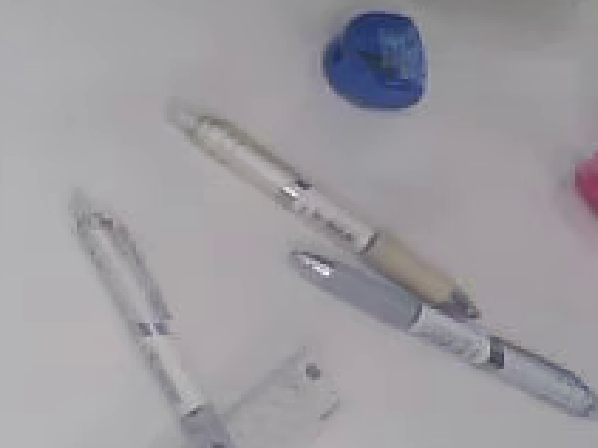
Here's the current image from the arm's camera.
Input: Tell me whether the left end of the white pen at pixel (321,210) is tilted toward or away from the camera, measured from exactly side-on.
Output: toward the camera
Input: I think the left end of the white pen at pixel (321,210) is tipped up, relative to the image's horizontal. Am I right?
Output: yes
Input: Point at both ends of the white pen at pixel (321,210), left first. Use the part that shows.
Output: (171,106) and (476,318)
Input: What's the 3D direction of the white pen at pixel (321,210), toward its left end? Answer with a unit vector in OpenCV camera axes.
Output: x=-0.81, y=-0.57, z=-0.16
